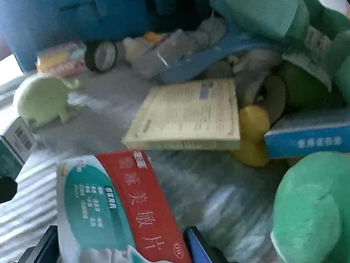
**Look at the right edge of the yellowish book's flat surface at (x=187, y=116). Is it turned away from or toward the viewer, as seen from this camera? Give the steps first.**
Normal (right, down, forward): (-0.26, -0.75, -0.61)
Result: toward

